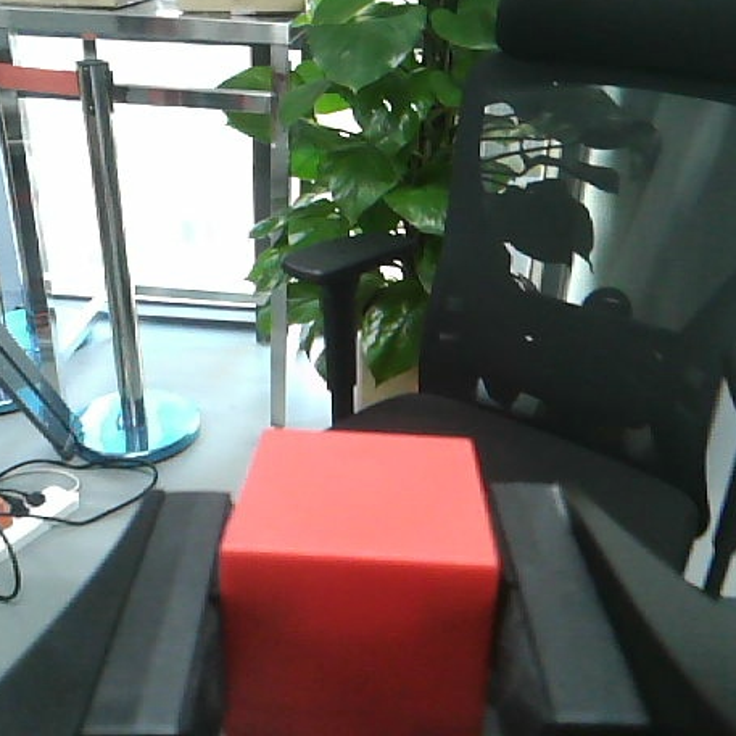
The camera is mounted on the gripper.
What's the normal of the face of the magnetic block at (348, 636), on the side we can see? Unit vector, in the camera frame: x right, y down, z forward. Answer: x=-0.02, y=0.37, z=-0.93
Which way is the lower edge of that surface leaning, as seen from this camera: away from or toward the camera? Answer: away from the camera
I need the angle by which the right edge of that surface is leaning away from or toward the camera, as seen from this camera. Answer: 4° toward the camera
